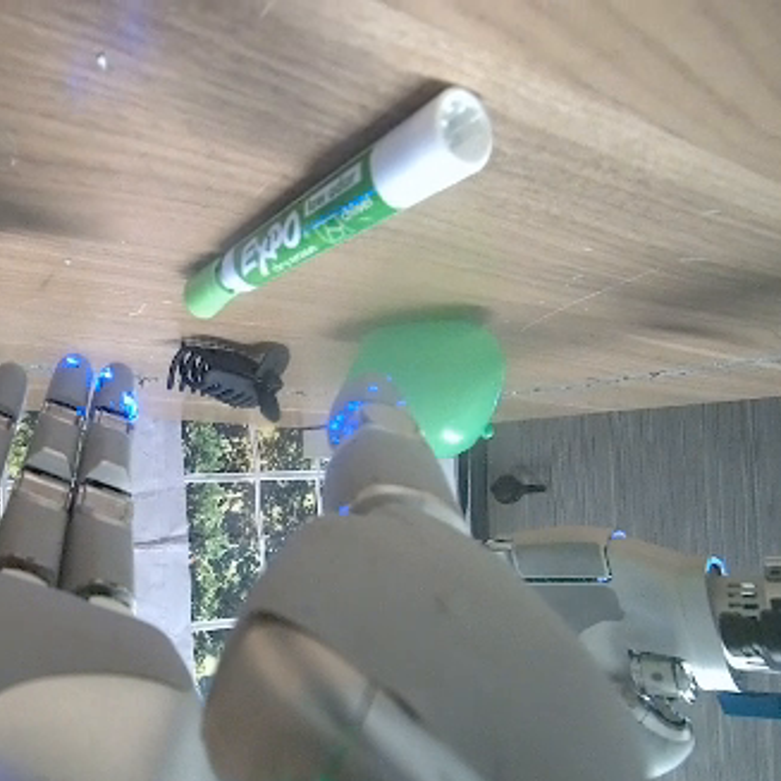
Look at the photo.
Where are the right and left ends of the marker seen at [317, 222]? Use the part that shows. [488, 117] and [185, 303]
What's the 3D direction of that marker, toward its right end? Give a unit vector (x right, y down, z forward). (0.74, -0.12, -0.66)
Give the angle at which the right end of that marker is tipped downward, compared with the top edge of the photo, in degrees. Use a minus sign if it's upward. -32
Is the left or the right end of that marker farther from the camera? Left.
